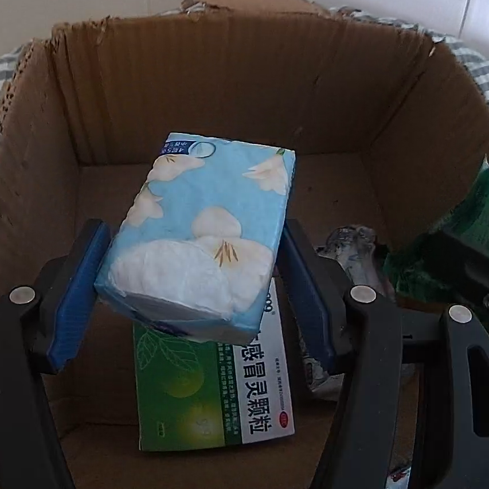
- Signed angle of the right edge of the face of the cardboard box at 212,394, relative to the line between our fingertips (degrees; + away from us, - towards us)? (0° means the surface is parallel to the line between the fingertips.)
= 2
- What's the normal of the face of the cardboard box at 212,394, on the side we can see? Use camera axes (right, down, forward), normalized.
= x=0.18, y=-0.30, z=-0.94
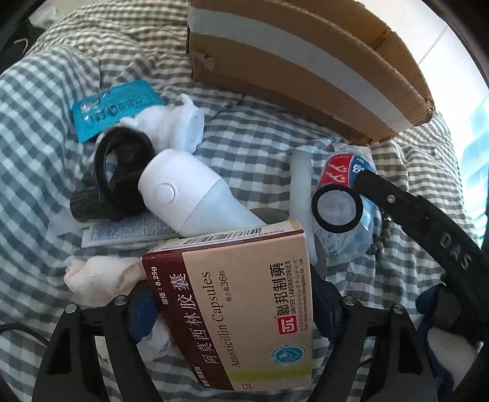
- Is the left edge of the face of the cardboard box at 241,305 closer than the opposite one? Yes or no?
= No
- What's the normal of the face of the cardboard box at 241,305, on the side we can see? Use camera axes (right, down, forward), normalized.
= x=-0.10, y=0.06, z=-0.99
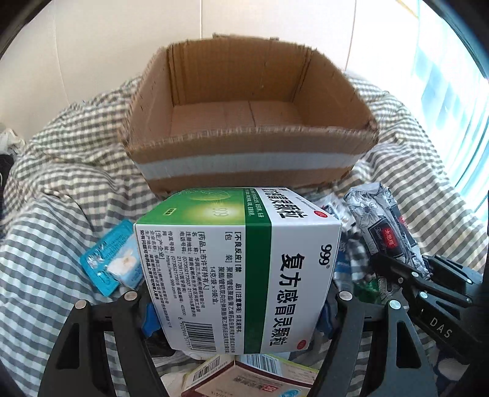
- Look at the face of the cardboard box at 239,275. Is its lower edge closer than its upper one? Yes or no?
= No
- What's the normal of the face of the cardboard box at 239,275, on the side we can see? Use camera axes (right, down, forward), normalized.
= x=0.02, y=0.17, z=-0.99
